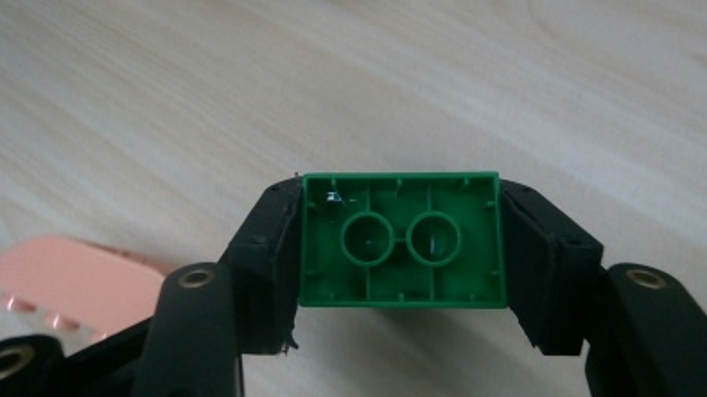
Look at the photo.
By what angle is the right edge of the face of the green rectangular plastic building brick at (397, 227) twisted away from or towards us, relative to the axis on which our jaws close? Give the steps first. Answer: Normal (right, down, forward): x=-0.08, y=-0.21, z=-0.97
Line between the fingertips: x=1.00, y=0.01, z=-0.02
Result: 4° towards
